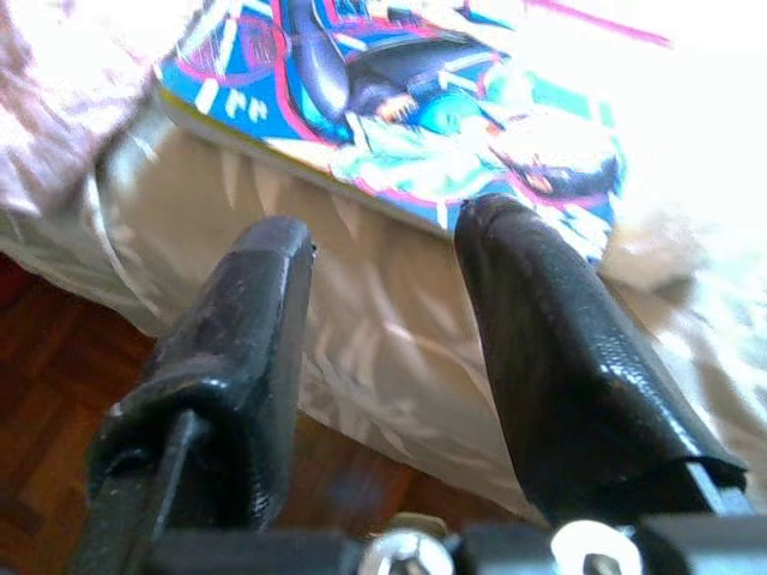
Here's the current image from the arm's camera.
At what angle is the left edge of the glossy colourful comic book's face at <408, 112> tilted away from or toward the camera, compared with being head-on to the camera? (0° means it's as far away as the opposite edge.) 3° toward
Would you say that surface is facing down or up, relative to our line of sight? up
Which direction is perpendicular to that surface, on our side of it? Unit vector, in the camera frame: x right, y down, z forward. [0.00, -0.34, -0.94]
